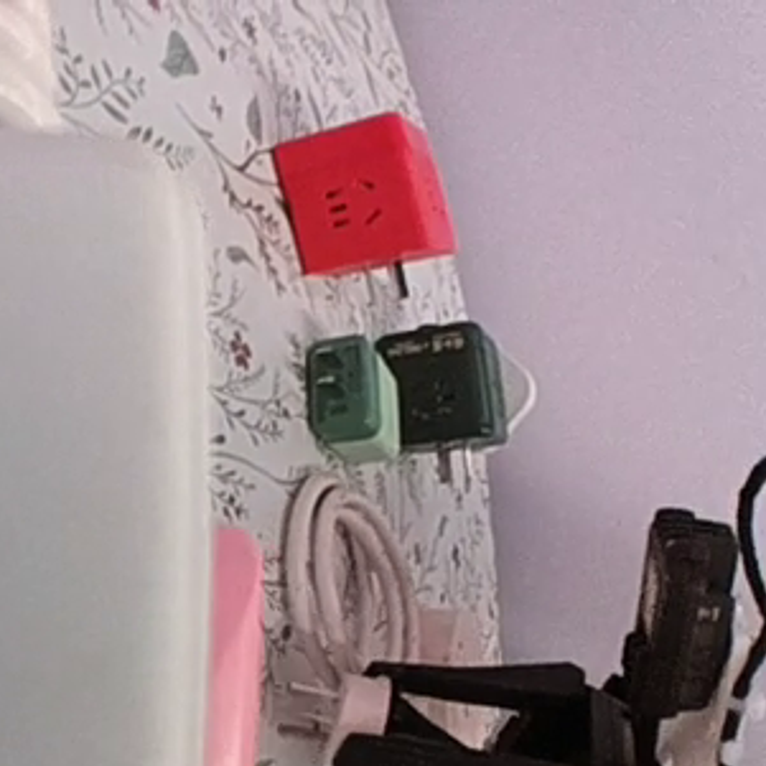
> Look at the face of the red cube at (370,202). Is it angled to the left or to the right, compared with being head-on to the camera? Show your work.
Normal (right, down, forward): [-0.22, 0.13, -0.97]
Result: to the left
